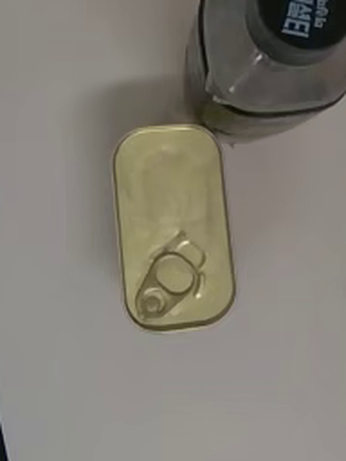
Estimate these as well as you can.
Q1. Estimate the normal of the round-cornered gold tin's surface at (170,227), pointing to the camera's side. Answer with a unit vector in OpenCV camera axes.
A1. [0.05, 0.01, -1.00]

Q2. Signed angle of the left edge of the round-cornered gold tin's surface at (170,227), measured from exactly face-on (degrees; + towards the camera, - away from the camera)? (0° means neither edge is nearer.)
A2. 3

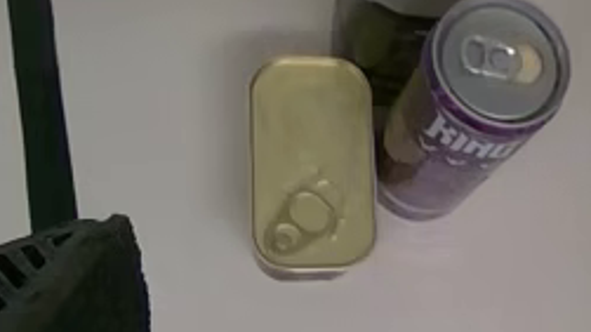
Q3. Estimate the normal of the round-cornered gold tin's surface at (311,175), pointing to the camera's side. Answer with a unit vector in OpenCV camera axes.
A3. [0.06, -0.25, -0.97]

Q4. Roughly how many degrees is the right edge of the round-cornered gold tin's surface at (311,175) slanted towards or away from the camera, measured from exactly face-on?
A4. Away from the camera by 4 deg.

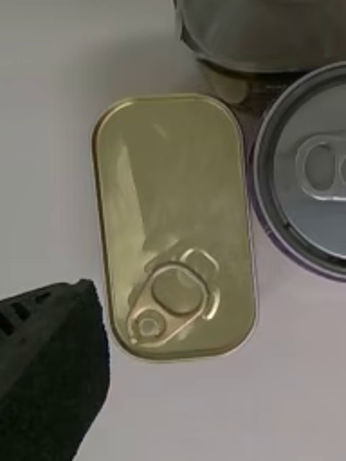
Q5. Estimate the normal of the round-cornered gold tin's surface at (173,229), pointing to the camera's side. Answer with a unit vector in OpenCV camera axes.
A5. [-0.16, 0.04, -0.99]

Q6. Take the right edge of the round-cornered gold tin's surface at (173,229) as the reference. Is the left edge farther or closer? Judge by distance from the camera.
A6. Farther.

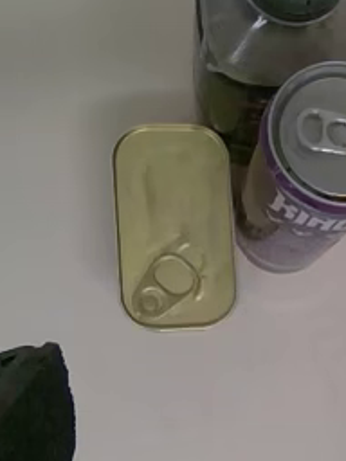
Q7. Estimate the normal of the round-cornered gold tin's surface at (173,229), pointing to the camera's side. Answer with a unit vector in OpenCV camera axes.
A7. [-0.03, -0.18, -0.98]

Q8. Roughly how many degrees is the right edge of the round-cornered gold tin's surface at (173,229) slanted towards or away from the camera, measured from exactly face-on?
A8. Towards the camera by 1 deg.

